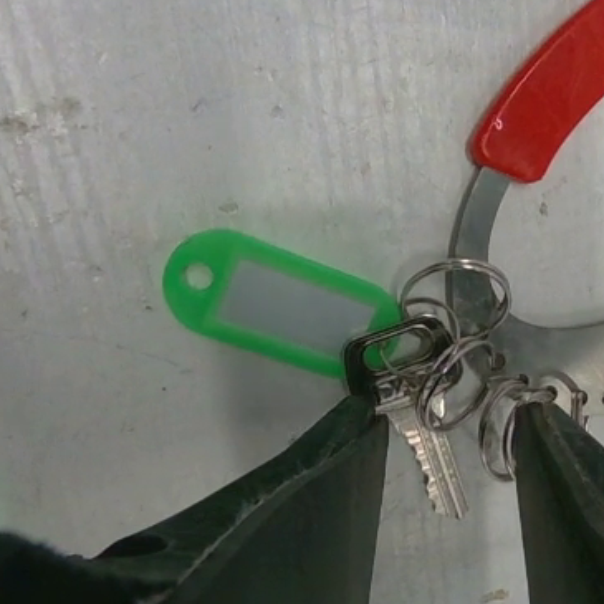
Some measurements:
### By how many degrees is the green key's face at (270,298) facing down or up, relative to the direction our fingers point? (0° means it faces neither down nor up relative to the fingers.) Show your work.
Normal (right, down, forward): (0.11, 0.26, -0.96)
Fingers: (0.14, -0.75, 0.65)
Result: 32° up.

